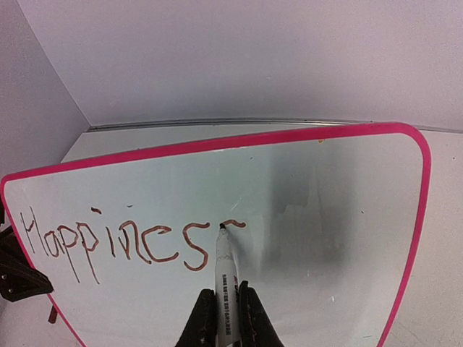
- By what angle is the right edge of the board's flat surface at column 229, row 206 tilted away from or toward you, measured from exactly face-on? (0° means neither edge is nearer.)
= 9 degrees toward me
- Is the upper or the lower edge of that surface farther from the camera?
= the lower edge
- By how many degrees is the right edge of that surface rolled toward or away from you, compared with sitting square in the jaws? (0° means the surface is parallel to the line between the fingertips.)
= 9 degrees toward me
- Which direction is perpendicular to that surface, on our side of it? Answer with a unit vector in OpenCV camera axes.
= [-0.13, 0.30, -0.94]
